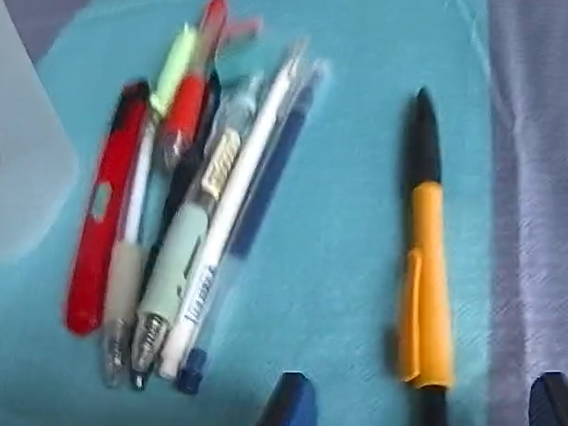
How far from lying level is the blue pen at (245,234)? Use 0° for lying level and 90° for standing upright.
1°
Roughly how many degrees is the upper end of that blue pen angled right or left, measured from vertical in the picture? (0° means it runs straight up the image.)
Right by 22°
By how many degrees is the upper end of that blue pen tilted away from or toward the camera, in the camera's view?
Away by 33°
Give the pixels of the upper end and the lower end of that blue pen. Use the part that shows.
(315,79) and (185,393)
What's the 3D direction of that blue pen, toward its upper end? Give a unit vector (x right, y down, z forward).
x=0.31, y=-0.78, z=0.55
